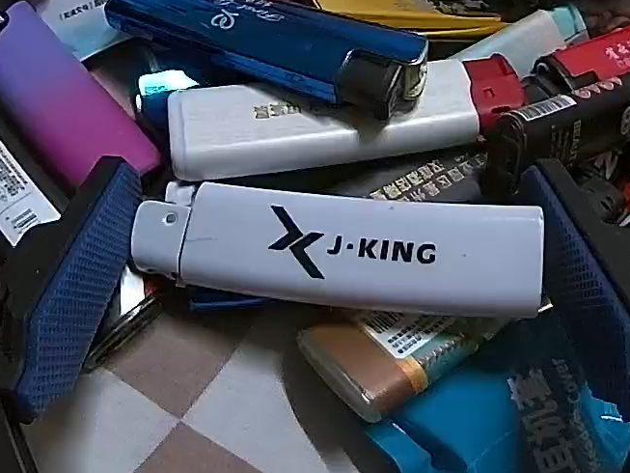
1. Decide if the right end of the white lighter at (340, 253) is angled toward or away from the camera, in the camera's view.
toward
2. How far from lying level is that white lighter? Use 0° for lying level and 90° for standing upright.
15°
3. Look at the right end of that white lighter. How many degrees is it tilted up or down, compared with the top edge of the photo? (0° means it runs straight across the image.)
5° down
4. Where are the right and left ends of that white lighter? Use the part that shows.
(548, 261) and (133, 225)
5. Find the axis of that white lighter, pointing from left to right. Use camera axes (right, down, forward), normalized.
(0.98, 0.09, -0.18)
